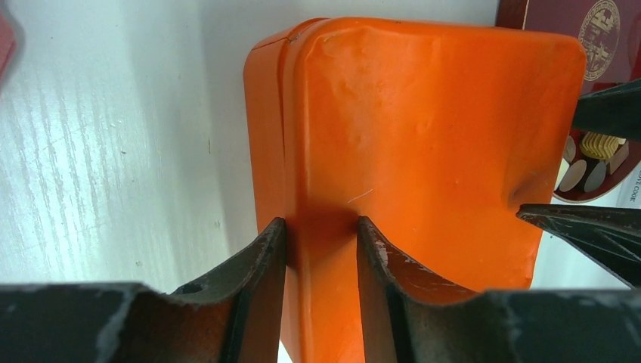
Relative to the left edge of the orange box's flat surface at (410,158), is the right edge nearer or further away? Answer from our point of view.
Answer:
Further away.
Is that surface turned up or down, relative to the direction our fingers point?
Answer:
Up.
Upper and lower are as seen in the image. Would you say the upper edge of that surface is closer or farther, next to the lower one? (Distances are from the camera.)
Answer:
Closer.
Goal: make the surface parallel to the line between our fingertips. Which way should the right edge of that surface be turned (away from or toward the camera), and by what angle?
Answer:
Turn it 28° toward the camera.
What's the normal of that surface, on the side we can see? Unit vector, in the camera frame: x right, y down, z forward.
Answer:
[0.46, 0.28, -0.84]
